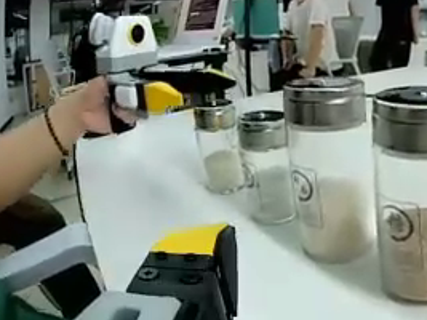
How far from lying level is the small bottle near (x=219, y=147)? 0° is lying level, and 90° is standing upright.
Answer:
88 degrees
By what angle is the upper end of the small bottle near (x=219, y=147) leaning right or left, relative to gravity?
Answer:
left by 2 degrees
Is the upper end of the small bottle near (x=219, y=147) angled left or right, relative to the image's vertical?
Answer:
left
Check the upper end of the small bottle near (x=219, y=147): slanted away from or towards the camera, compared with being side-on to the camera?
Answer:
towards
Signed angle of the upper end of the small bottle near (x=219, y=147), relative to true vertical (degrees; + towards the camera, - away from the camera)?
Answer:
-1
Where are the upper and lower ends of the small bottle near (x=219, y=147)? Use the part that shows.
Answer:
(x=211, y=101) and (x=229, y=193)
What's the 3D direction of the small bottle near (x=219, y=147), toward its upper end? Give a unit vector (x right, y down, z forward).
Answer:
[-0.19, -0.92, -0.33]
